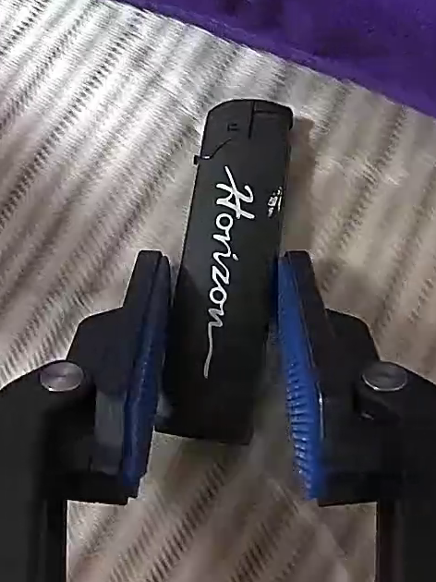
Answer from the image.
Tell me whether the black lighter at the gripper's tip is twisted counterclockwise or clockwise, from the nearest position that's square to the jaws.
Clockwise
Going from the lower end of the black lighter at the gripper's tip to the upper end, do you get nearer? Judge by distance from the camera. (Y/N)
N
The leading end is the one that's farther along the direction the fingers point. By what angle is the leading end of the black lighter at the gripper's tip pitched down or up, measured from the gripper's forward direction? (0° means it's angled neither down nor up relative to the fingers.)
47 degrees up
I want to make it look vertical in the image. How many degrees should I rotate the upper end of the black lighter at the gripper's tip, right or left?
Turn it 8 degrees left
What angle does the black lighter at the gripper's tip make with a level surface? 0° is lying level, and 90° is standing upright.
0 degrees
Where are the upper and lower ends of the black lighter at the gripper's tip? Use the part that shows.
<250, 98> and <200, 440>
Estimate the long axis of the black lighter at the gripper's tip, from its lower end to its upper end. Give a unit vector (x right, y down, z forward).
[0.14, -0.97, 0.19]
